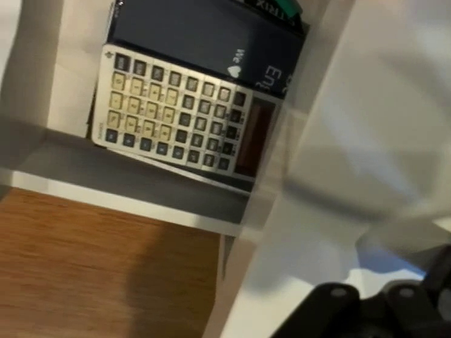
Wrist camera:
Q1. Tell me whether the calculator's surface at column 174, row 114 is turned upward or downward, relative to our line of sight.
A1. Down.

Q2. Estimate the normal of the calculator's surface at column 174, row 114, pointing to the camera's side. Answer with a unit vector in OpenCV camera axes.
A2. x=-0.04, y=0.41, z=-0.91

